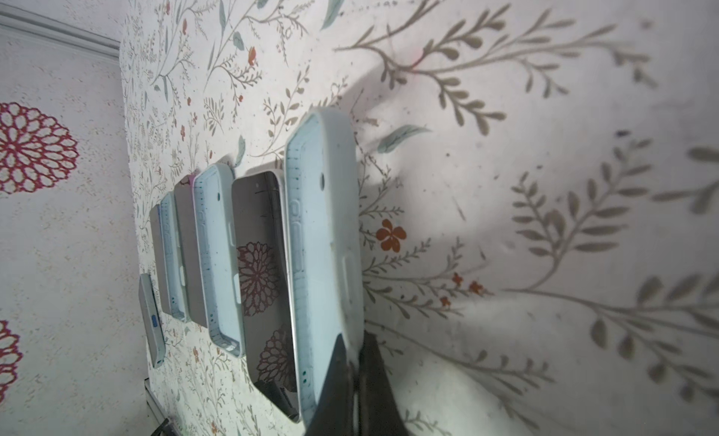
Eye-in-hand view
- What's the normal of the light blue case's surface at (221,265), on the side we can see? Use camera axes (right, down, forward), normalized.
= [-0.64, 0.12, -0.75]
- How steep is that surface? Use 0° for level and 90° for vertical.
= 2 degrees
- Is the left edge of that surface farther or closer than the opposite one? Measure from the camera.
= Farther
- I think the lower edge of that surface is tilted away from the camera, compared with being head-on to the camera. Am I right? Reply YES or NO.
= YES
